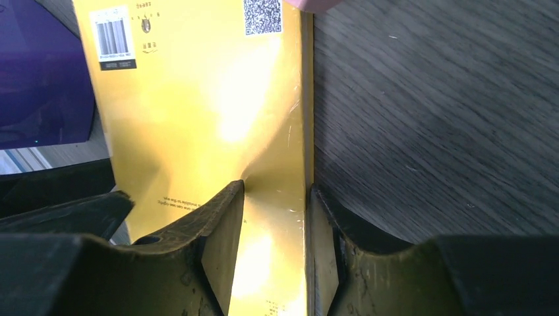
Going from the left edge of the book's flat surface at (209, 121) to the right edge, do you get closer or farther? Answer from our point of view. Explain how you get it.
Normal (right, down, forward): [-0.42, 0.30, -0.86]
Result: Closer

